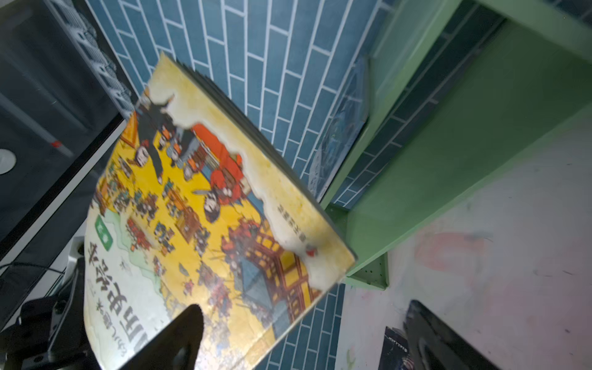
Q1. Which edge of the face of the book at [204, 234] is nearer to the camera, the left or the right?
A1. right

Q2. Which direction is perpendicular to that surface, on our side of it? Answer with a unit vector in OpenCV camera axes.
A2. (-0.44, -0.02, -0.90)

